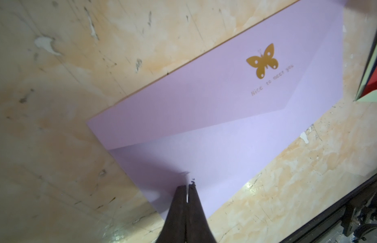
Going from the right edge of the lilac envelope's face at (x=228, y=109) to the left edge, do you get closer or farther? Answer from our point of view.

closer

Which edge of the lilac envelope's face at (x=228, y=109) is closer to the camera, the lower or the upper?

upper

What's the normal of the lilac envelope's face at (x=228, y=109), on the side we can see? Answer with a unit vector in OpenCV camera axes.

(0.40, 0.26, -0.88)

